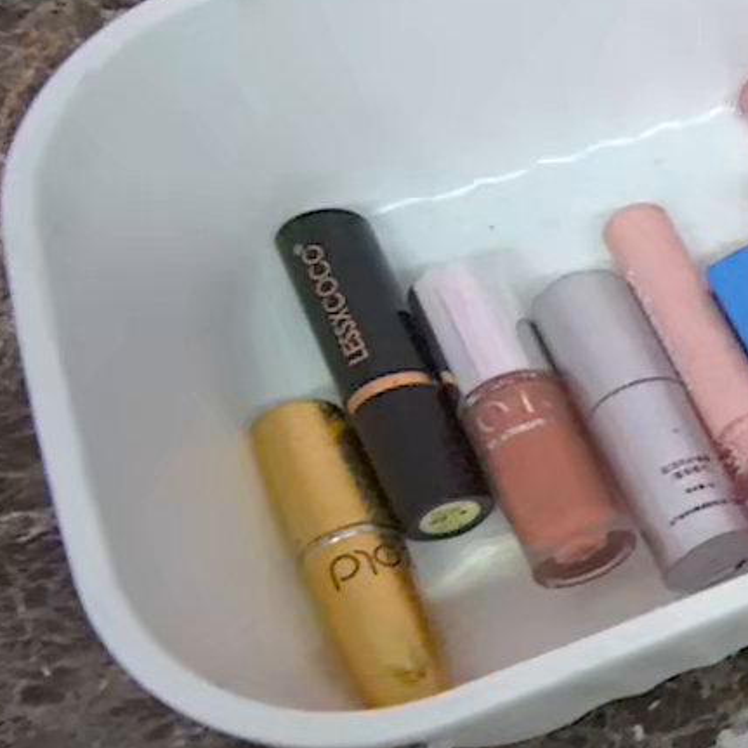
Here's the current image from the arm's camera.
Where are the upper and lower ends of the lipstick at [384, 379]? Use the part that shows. [309, 212] and [453, 535]
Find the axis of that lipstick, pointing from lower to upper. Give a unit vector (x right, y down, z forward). x=-0.29, y=-0.81, z=0.51
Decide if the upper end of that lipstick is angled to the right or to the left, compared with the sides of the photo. left
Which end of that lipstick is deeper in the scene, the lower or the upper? upper
